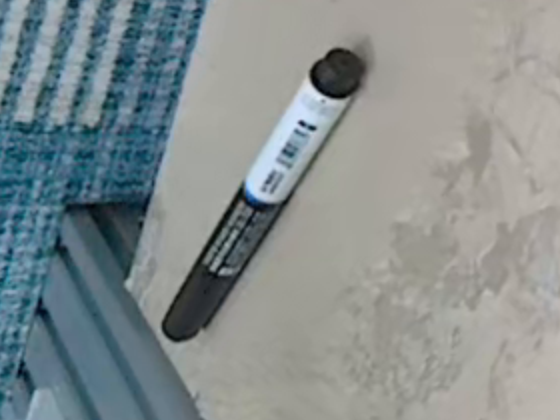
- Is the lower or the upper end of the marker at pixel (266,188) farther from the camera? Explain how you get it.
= Ends: upper (352,49); lower (172,340)
Axis, lower to upper (right, down, forward): [0.35, -0.60, -0.72]
Result: lower
